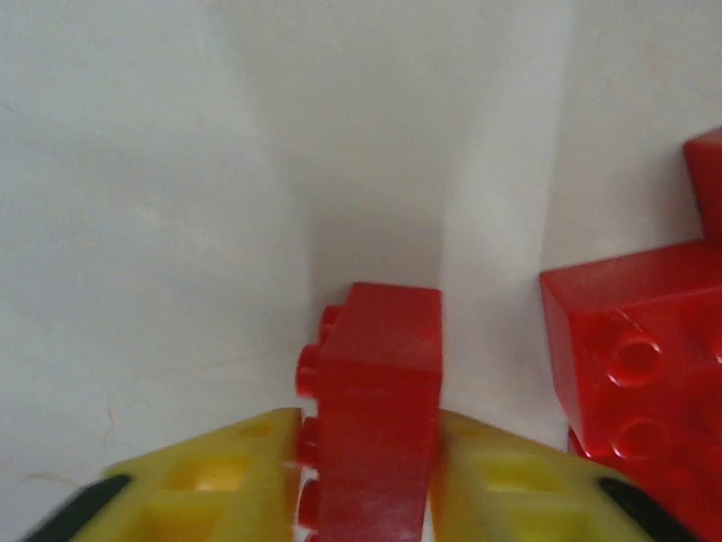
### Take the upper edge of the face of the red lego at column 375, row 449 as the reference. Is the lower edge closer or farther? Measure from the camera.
Farther

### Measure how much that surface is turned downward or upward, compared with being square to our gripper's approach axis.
4° up

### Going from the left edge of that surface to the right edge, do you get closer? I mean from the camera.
Yes

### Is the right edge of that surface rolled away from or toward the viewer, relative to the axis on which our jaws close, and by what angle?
8° toward

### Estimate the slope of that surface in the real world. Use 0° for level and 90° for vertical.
3°

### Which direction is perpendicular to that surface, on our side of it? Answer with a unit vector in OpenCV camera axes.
[-0.14, 0.38, -0.91]

